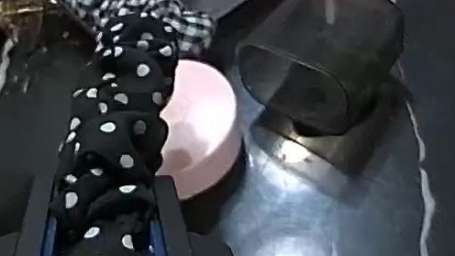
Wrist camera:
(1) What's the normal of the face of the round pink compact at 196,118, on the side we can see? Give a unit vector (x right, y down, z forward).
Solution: [-0.16, -0.55, -0.82]
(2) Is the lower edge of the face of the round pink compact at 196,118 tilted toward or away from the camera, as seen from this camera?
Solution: toward
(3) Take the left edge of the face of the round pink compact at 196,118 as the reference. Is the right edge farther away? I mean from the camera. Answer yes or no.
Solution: no
